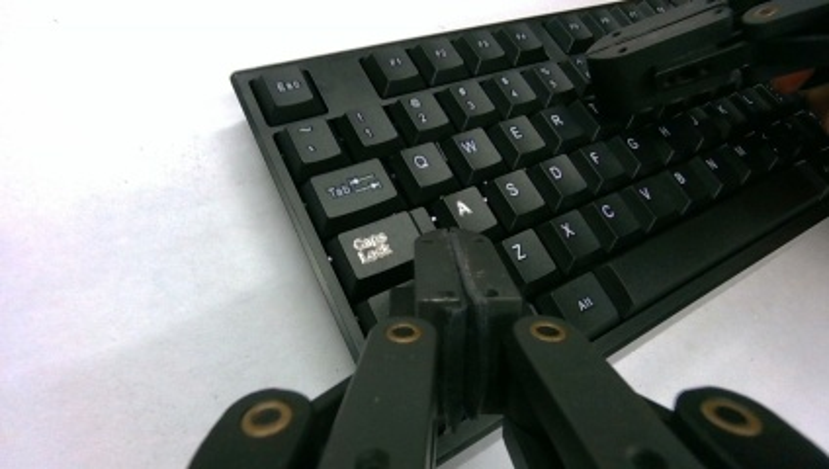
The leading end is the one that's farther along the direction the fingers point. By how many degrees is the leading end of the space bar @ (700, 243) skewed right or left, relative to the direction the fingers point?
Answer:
60 deg right
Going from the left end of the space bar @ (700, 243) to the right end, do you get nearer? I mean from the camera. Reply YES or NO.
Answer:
NO
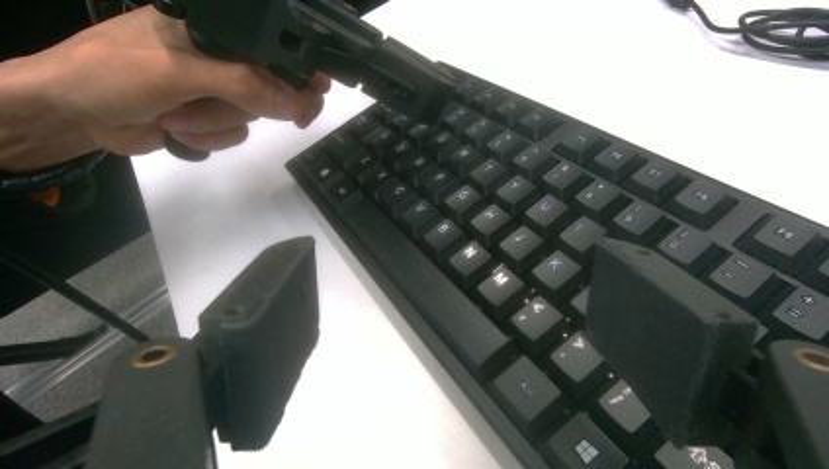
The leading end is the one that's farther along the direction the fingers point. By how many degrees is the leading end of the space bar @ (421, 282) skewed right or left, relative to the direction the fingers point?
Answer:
33 deg left
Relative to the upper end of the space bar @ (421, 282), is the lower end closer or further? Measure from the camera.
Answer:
Closer
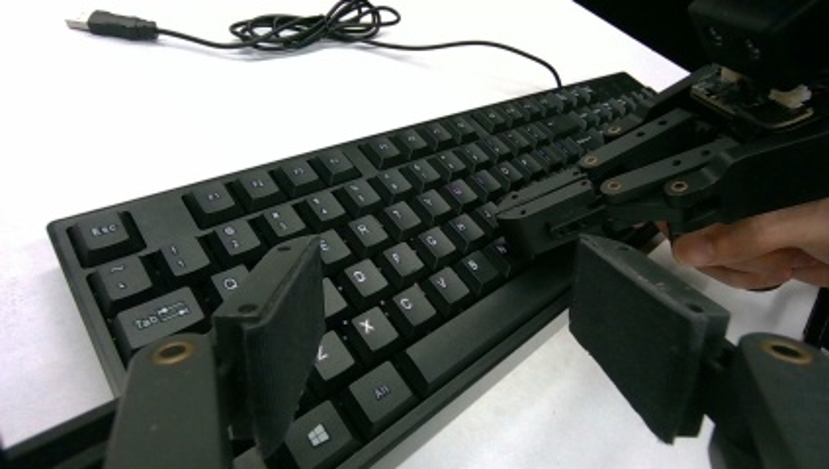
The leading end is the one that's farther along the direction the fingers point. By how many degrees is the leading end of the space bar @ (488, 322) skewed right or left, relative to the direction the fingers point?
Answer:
48 deg right
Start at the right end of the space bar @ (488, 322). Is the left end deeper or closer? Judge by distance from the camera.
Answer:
Closer
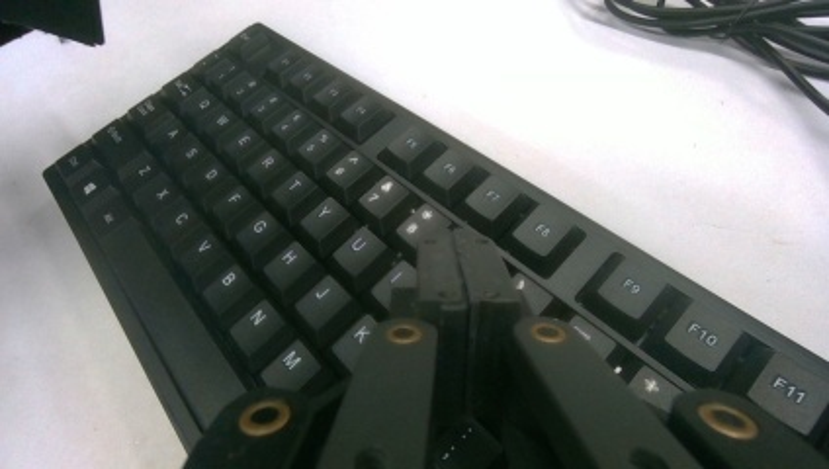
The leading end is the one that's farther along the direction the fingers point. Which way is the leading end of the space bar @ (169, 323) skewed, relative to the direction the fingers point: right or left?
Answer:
Left
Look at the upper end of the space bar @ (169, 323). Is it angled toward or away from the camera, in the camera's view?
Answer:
Away
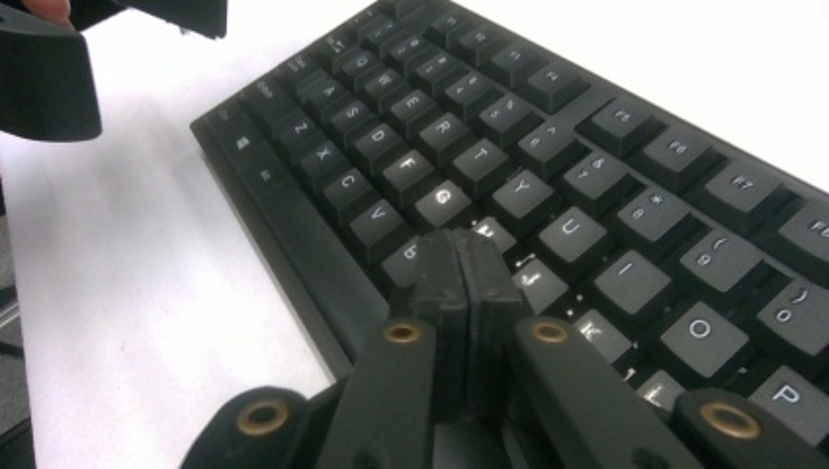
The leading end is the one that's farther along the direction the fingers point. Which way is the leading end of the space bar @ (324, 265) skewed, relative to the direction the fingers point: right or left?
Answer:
Left
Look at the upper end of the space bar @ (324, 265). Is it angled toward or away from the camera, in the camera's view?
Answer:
Away
